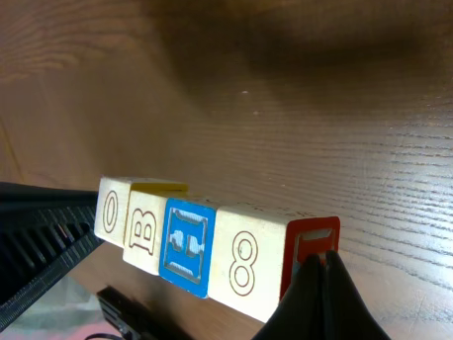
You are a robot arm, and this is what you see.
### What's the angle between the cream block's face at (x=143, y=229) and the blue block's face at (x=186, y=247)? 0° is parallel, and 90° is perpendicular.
1°.

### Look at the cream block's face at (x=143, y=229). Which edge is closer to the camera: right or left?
The right edge.

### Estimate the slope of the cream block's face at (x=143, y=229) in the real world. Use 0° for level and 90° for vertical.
20°.

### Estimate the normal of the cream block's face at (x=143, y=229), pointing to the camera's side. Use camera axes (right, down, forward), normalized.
[-0.76, -0.05, -0.64]

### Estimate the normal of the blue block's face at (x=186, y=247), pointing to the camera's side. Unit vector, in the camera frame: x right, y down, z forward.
[-0.75, -0.04, -0.66]

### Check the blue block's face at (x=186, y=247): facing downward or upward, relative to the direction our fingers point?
Upward.

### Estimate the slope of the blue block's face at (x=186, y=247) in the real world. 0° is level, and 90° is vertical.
20°.

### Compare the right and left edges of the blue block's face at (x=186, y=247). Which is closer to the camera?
The right edge.

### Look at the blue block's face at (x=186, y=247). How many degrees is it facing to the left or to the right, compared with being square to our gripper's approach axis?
37° to the left.

